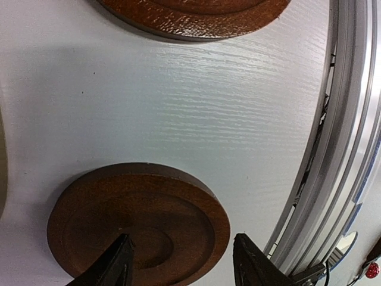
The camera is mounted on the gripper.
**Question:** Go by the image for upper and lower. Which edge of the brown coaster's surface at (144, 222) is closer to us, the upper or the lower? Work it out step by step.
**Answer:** Normal (right, down, forward): x=0.23, y=0.35, z=-0.91
Result: The upper edge.

